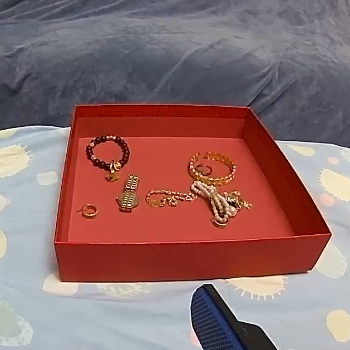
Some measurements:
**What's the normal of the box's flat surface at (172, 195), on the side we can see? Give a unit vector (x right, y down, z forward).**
[0.12, -0.79, -0.60]

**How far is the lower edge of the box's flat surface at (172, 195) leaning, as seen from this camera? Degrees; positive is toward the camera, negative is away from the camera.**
49

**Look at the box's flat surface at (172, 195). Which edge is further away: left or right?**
Right.

